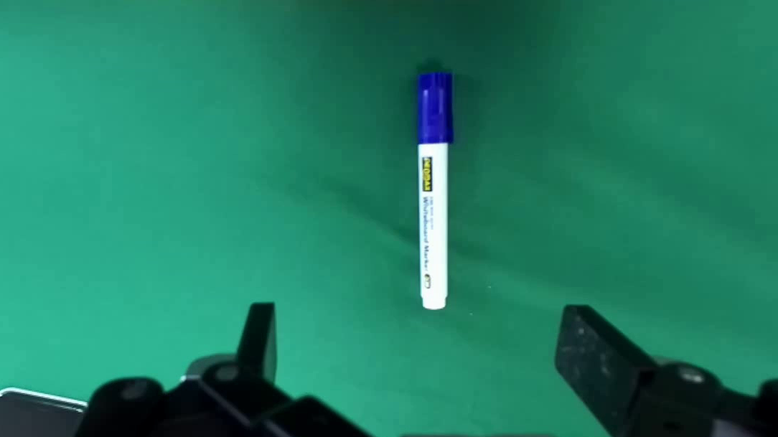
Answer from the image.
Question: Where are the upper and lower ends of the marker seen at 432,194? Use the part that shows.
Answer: 434,73 and 431,309

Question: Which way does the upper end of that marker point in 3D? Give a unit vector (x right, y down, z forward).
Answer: x=-0.02, y=-0.99, z=-0.17

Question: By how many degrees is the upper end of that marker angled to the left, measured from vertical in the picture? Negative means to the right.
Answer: -1

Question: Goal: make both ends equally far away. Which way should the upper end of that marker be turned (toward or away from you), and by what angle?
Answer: Turn it 7 degrees away from me

